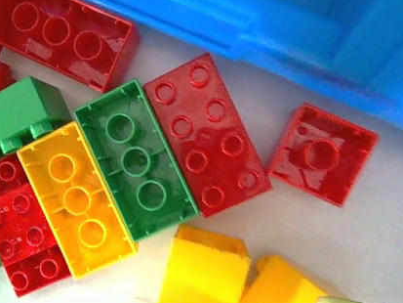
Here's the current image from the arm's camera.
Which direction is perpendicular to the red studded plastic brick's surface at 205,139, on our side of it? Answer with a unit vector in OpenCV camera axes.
[-0.01, -0.02, -1.00]

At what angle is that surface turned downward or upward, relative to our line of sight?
3° up

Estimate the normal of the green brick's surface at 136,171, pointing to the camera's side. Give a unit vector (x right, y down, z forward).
[-0.05, -0.01, -1.00]

